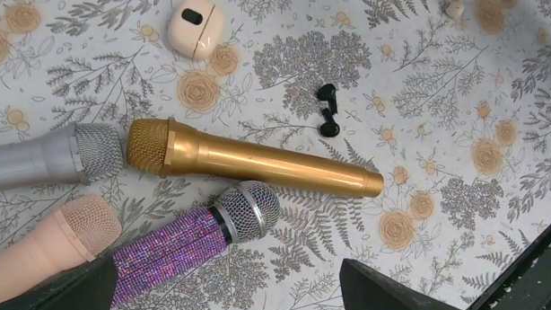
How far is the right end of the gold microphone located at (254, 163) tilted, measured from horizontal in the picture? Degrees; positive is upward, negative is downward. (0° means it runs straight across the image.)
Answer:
-10
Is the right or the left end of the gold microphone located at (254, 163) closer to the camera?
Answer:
left
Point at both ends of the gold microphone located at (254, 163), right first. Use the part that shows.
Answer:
(383, 186) and (127, 141)
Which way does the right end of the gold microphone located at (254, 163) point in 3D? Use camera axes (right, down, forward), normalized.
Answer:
x=0.90, y=0.17, z=0.40
